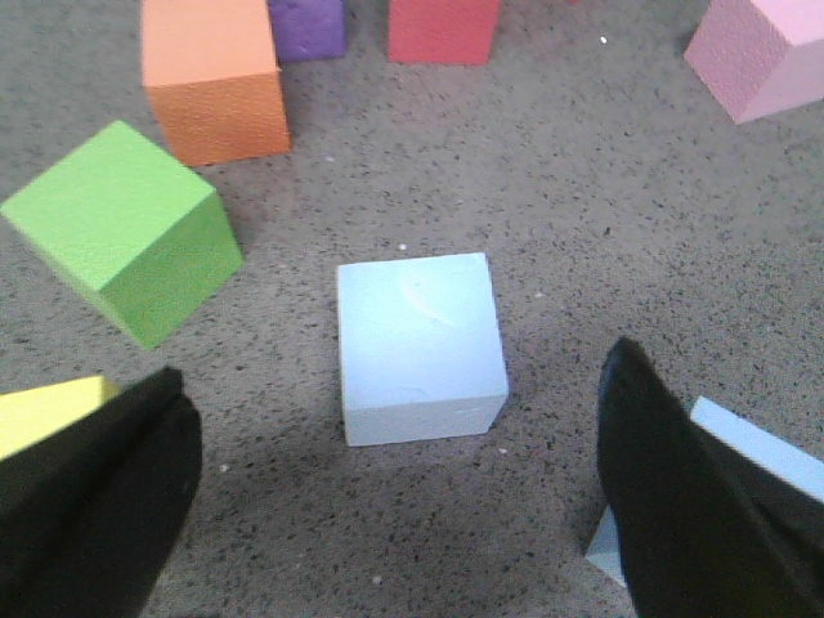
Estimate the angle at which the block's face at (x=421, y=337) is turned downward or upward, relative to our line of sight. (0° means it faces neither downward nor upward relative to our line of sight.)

23 degrees up

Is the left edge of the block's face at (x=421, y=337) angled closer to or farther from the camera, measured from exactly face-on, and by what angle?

3 degrees closer

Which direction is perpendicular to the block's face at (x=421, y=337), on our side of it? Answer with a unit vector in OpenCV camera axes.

(0.04, -0.44, -0.90)

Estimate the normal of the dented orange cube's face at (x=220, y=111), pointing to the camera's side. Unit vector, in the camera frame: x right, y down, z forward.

(0.24, 0.89, -0.39)

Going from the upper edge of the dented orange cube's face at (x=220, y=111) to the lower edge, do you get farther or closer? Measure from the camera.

farther

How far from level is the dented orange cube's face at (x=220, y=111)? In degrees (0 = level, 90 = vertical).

89 degrees

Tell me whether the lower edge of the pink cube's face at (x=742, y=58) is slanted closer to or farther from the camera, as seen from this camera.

farther

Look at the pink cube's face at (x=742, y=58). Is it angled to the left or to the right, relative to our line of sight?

left

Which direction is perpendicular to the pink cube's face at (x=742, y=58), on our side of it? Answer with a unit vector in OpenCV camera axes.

(-0.93, 0.33, -0.17)

